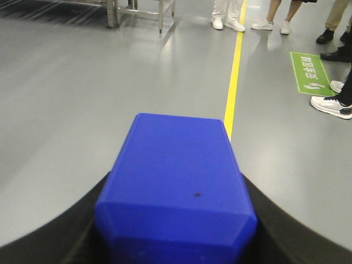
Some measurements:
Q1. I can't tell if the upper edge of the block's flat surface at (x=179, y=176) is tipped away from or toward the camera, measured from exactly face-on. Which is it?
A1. away from the camera

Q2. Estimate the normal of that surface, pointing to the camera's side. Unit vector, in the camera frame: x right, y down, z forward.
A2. x=0.08, y=-0.87, z=-0.49

